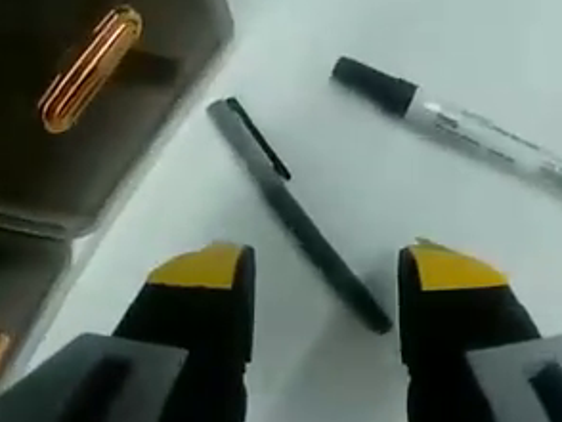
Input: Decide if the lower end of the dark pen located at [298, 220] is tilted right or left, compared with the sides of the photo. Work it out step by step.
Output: Ends: lower [383, 334]; upper [220, 99]
Result: Right.
